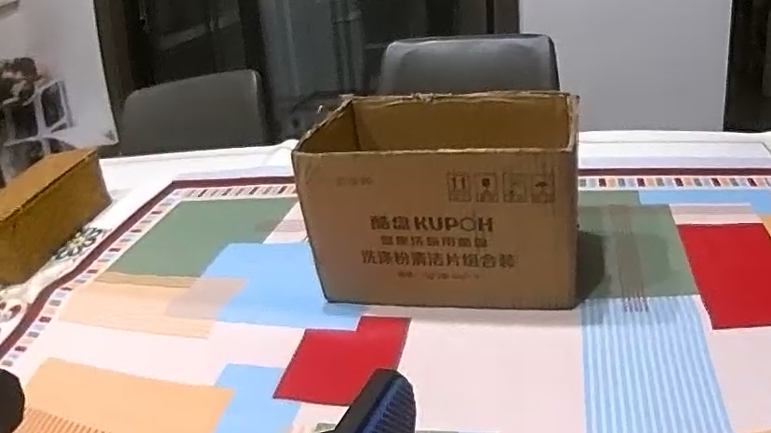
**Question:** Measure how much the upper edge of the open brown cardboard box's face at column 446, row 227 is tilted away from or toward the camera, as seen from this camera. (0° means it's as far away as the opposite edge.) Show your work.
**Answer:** Normal (right, down, forward): [-0.31, 0.50, -0.81]
Result: Toward the camera by 32 deg.

